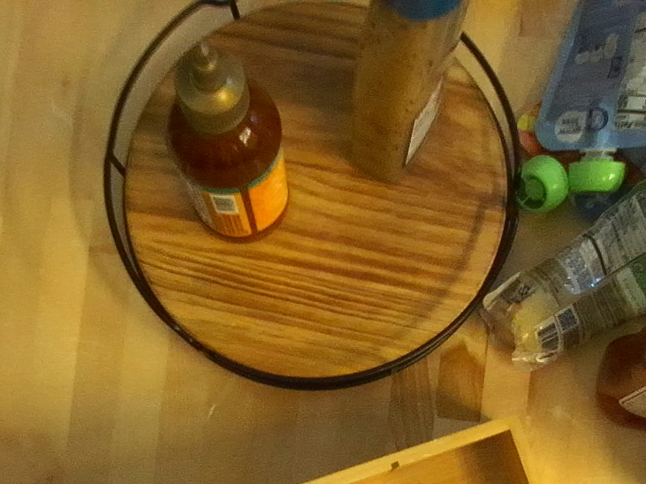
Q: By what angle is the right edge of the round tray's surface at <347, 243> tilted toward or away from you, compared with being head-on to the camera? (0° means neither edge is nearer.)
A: 0°.
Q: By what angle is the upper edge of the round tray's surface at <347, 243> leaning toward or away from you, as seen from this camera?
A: 16° away from me.
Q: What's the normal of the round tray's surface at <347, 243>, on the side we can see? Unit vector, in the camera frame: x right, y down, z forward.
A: [-0.02, -0.27, -0.96]
